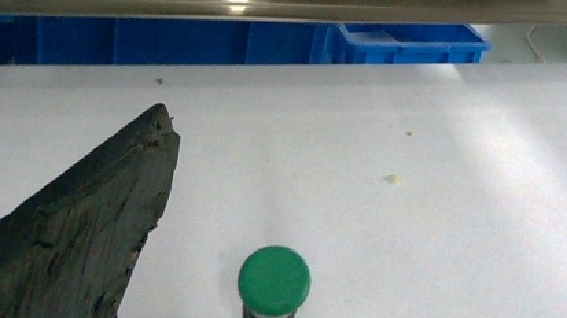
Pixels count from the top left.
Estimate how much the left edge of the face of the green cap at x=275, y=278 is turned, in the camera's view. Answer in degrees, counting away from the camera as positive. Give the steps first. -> Normal (right, down, forward): x=0.08, y=-0.67, z=-0.74
Result: -5
